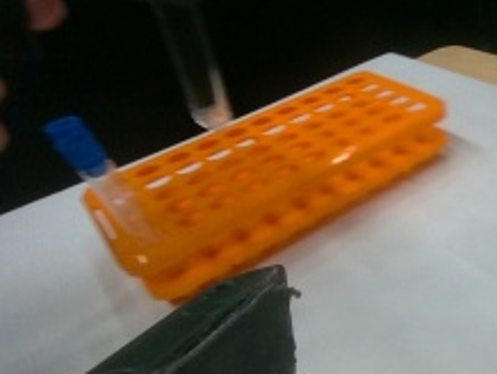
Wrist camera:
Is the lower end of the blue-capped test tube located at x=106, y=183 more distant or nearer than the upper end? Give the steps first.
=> Ends: lower x=147, y=242; upper x=59, y=118
Axis, upper to lower (right, down, forward): [0.32, 0.80, 0.52]
Result: More distant.
